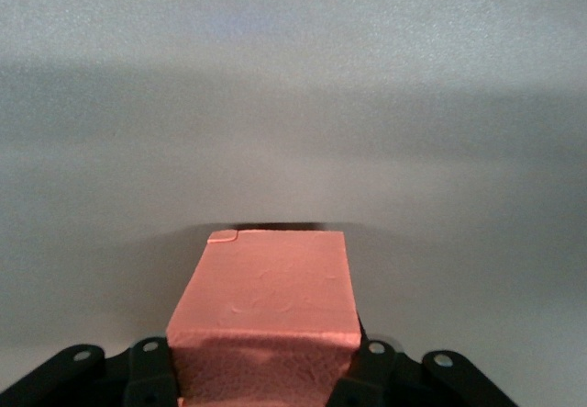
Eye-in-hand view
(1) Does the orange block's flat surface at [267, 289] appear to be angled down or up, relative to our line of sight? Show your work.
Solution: Normal (right, down, forward): [0.01, -0.91, -0.42]
Result: Up.
